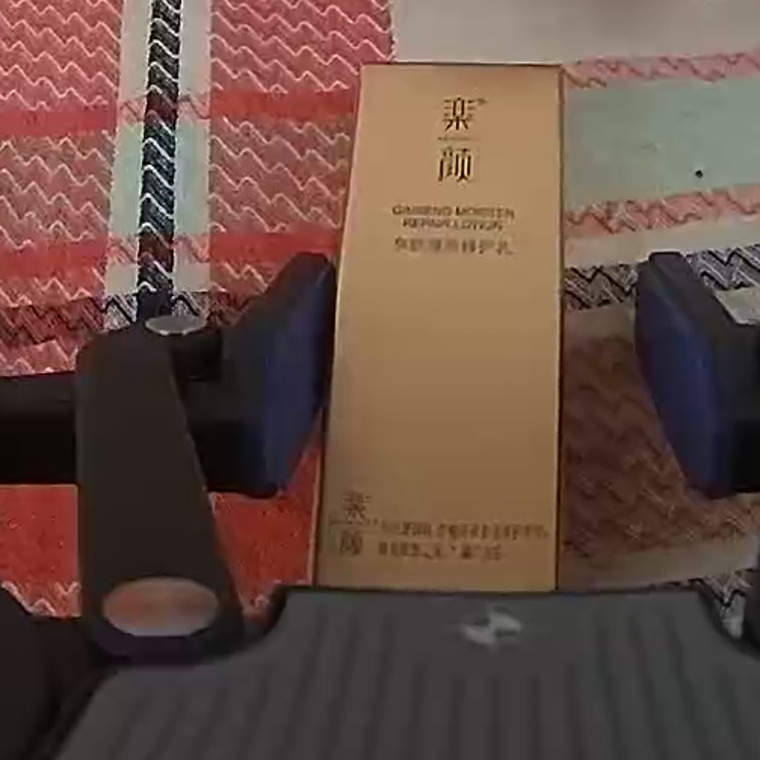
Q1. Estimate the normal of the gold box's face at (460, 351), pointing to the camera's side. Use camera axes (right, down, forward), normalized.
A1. [-0.09, -0.33, -0.94]

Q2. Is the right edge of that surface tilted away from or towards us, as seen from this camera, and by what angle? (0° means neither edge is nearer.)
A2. Towards us by 2 deg.

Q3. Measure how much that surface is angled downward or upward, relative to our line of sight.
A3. Upward by 21 deg.

